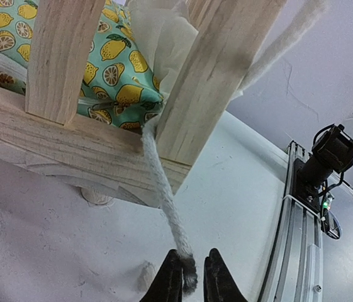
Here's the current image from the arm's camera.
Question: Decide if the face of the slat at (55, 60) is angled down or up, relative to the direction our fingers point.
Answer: down

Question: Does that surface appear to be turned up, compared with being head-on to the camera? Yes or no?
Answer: no

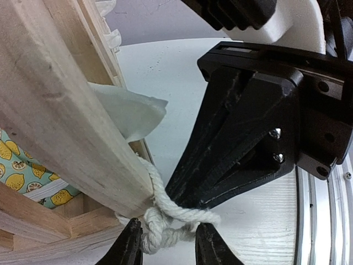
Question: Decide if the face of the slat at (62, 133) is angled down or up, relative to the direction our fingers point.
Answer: down

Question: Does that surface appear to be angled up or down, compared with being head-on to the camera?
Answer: down

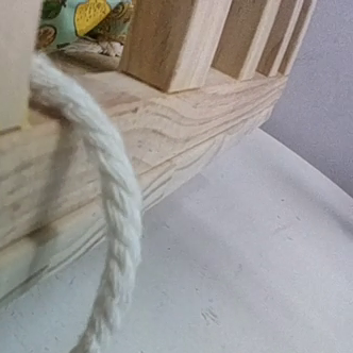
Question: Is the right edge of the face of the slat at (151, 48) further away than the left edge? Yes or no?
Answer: no

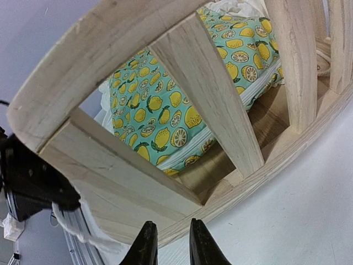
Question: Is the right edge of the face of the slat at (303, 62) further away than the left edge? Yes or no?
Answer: yes

